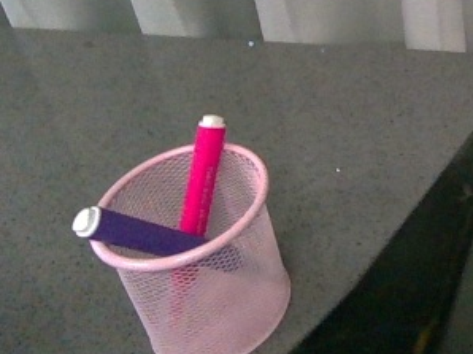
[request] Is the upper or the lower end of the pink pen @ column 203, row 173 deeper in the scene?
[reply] The lower end.
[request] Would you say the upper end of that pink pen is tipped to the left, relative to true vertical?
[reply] No.
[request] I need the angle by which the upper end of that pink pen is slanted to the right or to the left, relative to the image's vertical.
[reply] To the right by 12°.
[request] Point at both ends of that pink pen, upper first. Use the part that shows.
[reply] column 215, row 115 and column 190, row 235
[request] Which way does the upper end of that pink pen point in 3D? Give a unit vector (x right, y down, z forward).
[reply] (0.15, -0.96, -0.25)
